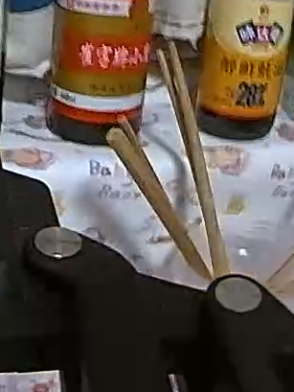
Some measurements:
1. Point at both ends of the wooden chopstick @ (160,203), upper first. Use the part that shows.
(112,123) and (207,282)
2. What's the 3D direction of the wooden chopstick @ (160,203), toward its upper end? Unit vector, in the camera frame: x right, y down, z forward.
[-0.38, -0.61, -0.70]
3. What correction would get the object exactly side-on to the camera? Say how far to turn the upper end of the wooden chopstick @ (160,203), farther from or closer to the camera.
Turn it farther from the camera by 47°.
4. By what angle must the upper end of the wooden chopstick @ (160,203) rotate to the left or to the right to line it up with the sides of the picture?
Turn it to the right by 31°.
